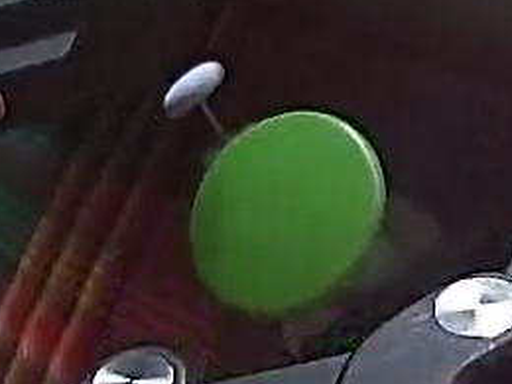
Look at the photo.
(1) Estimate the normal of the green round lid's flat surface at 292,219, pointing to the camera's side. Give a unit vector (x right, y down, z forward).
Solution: x=-0.51, y=-0.46, z=-0.73
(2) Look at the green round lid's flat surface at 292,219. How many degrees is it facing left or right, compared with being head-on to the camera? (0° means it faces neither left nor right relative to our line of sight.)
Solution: 33° left
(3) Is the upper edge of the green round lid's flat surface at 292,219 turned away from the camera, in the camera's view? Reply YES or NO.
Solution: YES
